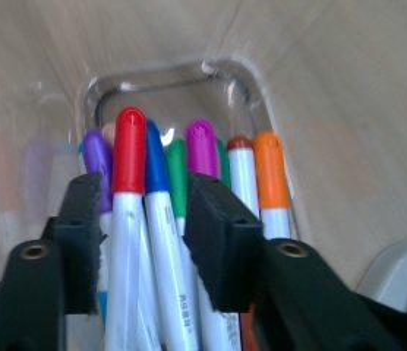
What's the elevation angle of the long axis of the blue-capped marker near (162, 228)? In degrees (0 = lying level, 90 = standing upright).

4°

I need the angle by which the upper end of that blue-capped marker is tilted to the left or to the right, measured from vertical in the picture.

8° to the left

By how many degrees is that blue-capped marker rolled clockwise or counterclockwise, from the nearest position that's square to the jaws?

7° counterclockwise

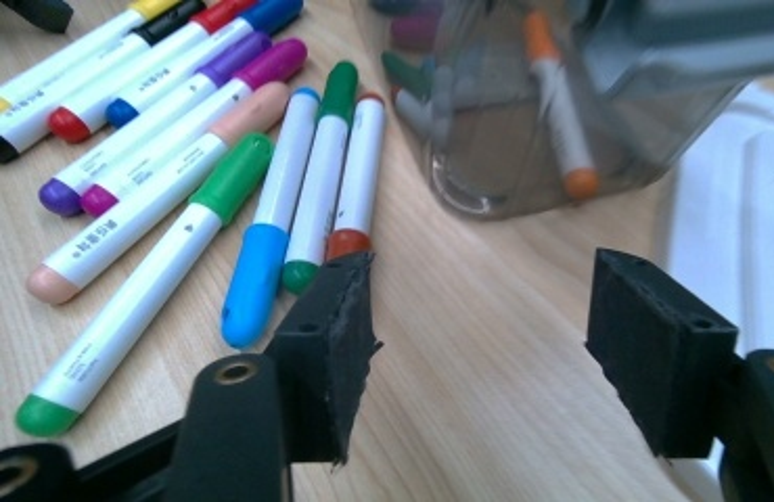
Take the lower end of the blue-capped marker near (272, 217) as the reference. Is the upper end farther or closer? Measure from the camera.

farther

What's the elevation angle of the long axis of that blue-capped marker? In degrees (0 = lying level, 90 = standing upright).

1°

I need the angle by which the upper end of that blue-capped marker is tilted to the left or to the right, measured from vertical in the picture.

16° to the right

